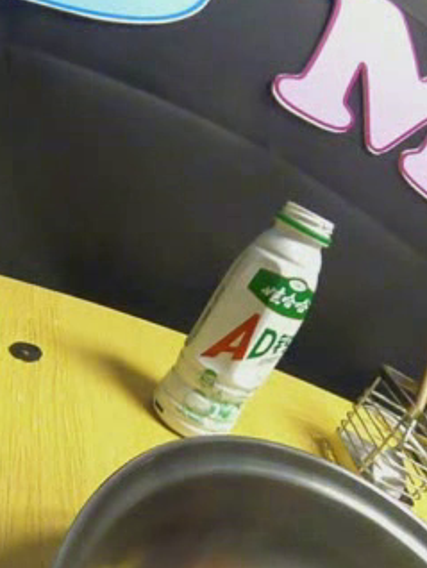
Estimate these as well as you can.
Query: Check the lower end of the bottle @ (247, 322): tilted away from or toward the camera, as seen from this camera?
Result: Away from the camera.
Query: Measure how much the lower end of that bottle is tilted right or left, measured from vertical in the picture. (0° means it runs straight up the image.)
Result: 31 degrees left.
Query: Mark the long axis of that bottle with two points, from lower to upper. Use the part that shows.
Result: (176, 432) and (309, 210)
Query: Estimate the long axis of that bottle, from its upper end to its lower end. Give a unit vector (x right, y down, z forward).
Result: [-0.46, 0.88, 0.10]
